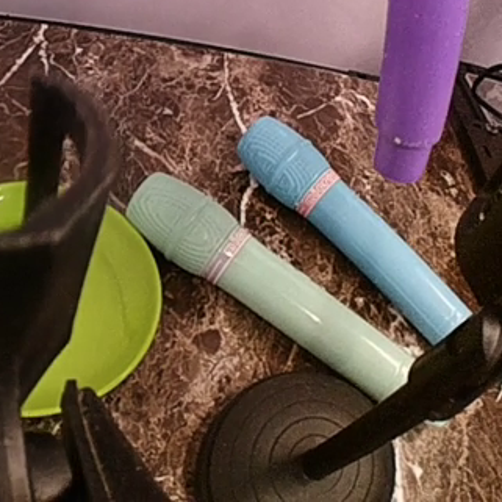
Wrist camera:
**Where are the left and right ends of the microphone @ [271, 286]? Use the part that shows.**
[138, 188] and [402, 387]

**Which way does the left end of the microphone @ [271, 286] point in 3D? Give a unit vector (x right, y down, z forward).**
x=-0.81, y=-0.59, z=0.02

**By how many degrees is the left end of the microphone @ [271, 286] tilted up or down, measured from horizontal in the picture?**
37 degrees up.

